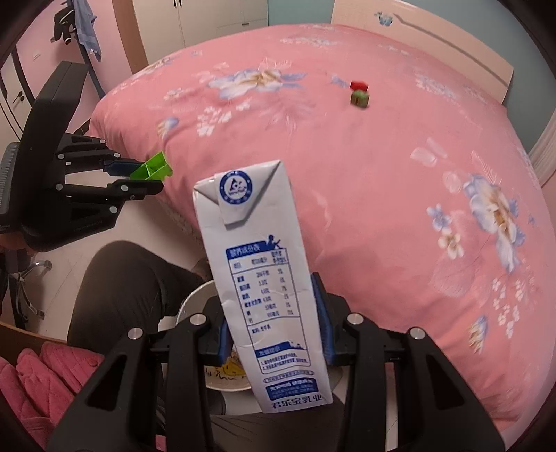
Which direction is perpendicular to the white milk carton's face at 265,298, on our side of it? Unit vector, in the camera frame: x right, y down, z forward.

[0.09, -0.04, -1.00]

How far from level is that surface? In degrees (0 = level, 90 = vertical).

27 degrees.

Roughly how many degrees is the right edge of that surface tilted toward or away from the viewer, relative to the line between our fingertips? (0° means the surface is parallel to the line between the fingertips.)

4 degrees away.

